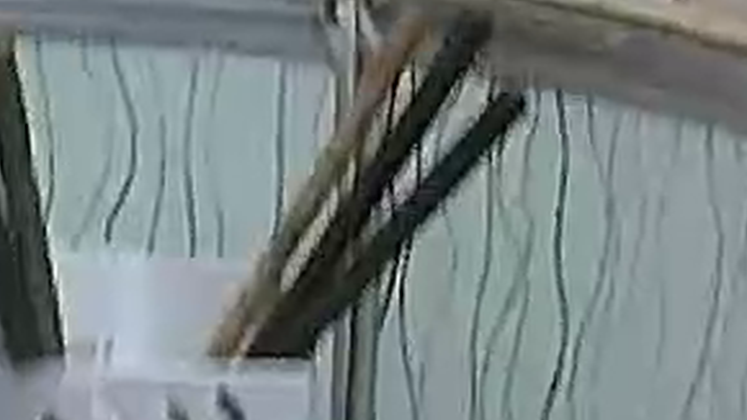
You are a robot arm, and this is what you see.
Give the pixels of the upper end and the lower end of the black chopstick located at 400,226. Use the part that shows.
524,96 and 276,358
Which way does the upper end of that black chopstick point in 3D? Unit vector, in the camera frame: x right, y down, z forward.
(0.68, -0.73, -0.04)
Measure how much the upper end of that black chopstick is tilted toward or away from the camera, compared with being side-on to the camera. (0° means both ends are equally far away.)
2 degrees toward the camera
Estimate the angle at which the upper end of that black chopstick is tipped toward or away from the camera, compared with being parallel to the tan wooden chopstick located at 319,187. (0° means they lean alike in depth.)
4 degrees away from the camera
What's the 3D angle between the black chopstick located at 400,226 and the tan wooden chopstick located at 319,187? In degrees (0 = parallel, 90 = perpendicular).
12 degrees
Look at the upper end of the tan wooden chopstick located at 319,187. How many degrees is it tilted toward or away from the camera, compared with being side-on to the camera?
7 degrees toward the camera
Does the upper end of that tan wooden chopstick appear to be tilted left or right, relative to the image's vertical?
right
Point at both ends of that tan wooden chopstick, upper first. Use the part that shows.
418,14 and 218,361
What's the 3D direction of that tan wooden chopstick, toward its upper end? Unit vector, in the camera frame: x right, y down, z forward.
(0.52, -0.85, -0.11)
